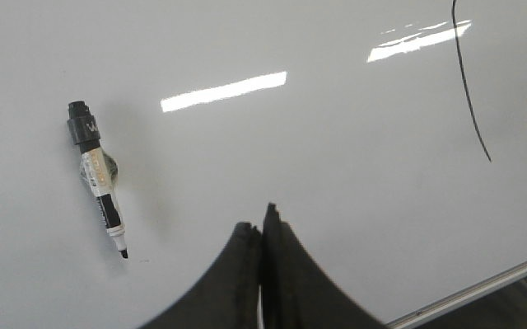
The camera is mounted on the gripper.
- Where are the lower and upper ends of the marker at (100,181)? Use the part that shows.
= (125,258) and (74,102)
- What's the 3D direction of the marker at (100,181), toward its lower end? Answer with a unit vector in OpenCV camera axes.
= (0.27, 0.96, 0.11)
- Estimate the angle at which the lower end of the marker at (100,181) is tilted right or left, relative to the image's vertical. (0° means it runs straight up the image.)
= 18° right.
